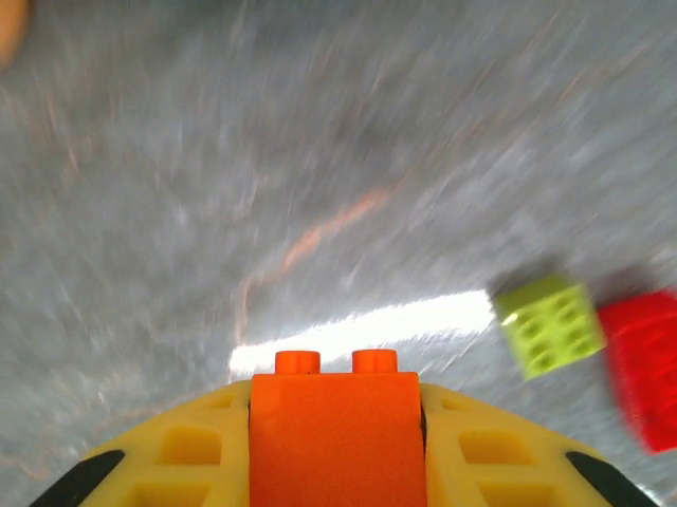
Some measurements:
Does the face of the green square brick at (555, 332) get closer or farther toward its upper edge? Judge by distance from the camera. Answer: closer
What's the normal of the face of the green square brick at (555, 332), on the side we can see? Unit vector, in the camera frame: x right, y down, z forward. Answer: [-0.08, 0.23, -0.97]
